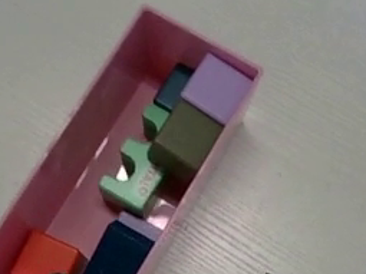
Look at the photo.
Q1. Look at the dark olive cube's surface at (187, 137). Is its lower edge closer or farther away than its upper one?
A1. closer

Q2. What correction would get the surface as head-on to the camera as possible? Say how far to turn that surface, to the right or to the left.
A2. turn it 6 deg to the left

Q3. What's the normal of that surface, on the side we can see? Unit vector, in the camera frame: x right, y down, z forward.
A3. [0.10, -0.26, -0.96]

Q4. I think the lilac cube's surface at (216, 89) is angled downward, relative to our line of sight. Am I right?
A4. no

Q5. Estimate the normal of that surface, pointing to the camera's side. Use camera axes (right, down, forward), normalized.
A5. [0.08, -0.29, -0.95]

